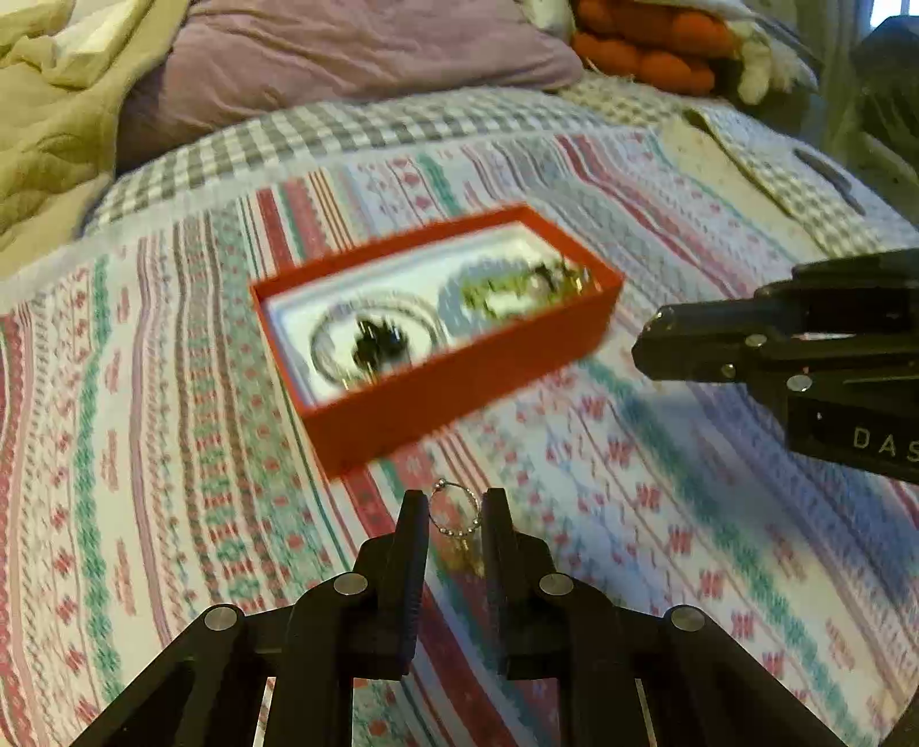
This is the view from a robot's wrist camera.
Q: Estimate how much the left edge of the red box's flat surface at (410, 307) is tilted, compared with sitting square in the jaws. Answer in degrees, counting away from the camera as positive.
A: -3
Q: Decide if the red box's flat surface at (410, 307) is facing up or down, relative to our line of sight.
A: up
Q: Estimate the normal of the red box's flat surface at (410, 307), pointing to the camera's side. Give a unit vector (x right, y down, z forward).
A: [0.06, -0.58, -0.81]
